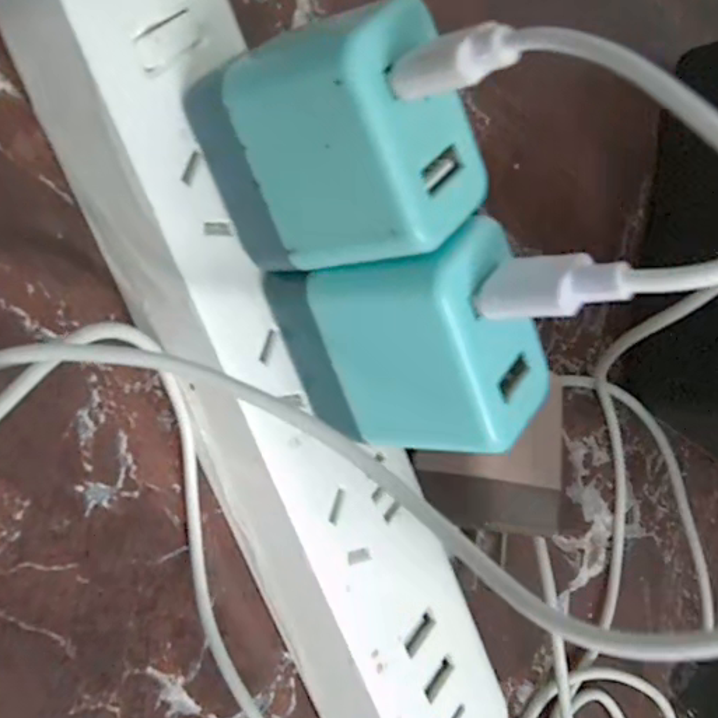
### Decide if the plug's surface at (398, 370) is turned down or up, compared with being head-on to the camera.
Down.

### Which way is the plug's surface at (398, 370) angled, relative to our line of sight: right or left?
Left.

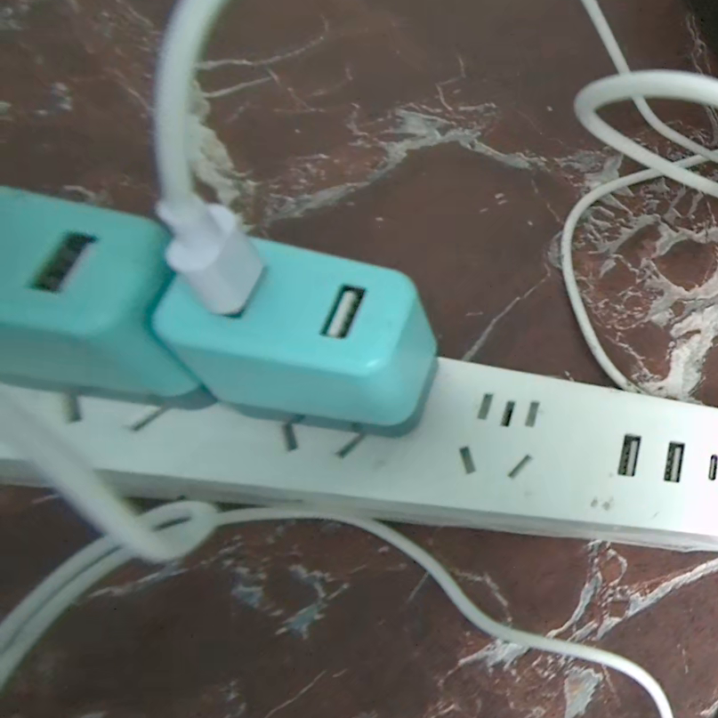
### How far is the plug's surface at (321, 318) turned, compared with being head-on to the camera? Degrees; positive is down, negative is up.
-25

